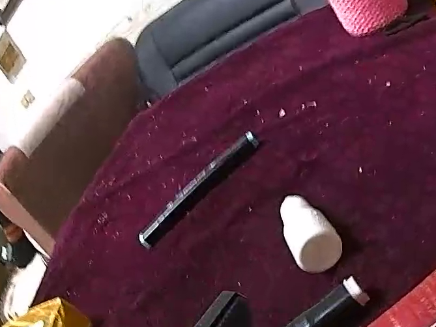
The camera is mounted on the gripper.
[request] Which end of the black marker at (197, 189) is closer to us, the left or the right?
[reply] Right.
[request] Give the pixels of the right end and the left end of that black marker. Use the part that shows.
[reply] (254, 136) and (142, 245)
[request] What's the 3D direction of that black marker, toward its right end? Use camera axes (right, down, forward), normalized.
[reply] (0.74, -0.66, -0.12)
